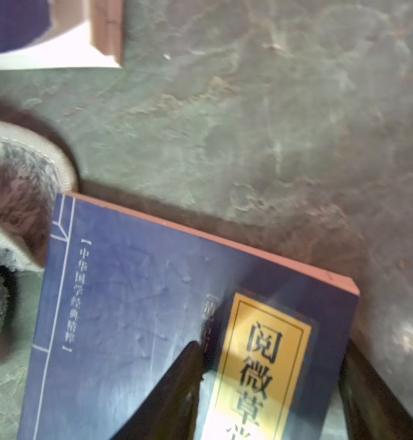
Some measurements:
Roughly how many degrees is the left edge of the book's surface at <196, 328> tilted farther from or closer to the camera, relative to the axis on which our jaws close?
Farther by 13°.
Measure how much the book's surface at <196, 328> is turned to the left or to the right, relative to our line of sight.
Left by 30°.
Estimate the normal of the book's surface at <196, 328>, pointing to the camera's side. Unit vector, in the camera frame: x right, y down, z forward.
[-0.45, 0.03, -0.89]
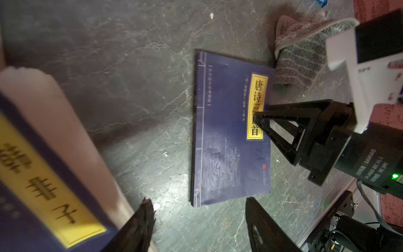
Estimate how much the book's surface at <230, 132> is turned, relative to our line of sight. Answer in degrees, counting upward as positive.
-6
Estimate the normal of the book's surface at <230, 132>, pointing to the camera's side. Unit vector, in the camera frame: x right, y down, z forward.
[0.42, 0.05, -0.91]
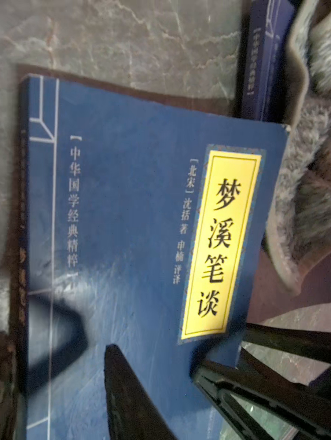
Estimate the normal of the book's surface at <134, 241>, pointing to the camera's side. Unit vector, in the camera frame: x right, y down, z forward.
[0.71, 0.18, -0.68]
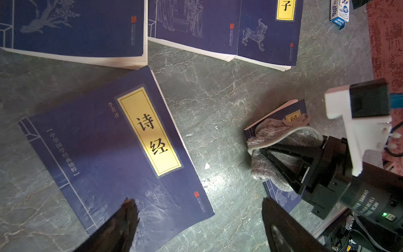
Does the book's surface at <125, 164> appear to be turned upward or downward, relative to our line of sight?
Down.
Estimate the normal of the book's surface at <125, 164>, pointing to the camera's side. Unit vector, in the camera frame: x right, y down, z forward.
[0.27, 0.12, -0.95]
